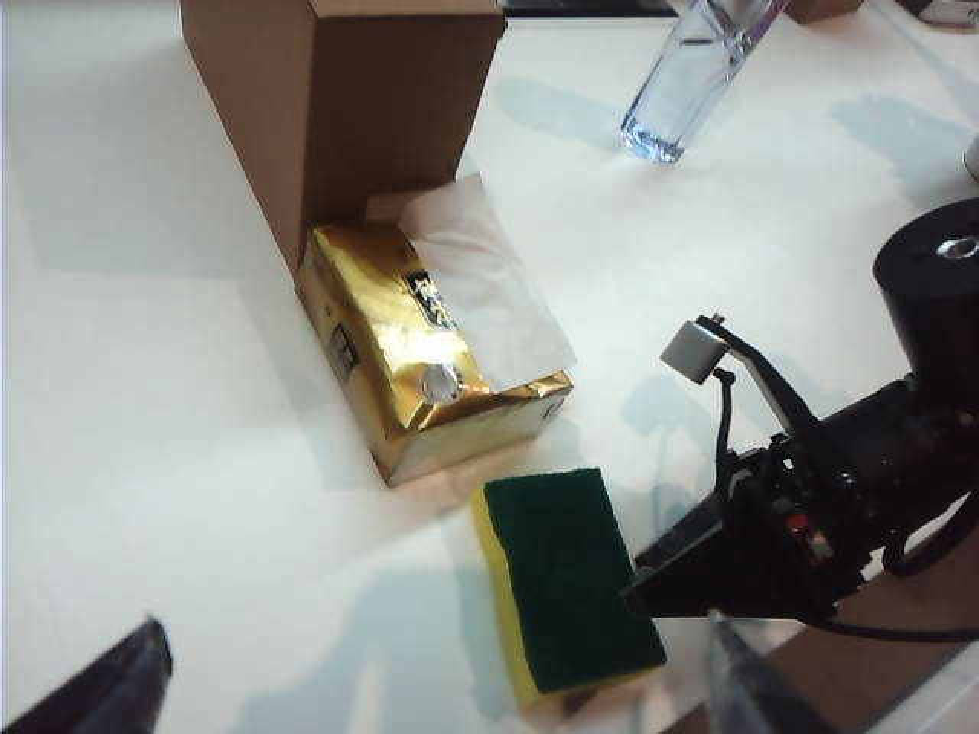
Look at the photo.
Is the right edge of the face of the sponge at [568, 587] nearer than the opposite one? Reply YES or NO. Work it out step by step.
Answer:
Normal (right, down, forward): x=0.30, y=-0.55, z=-0.78
Result: NO
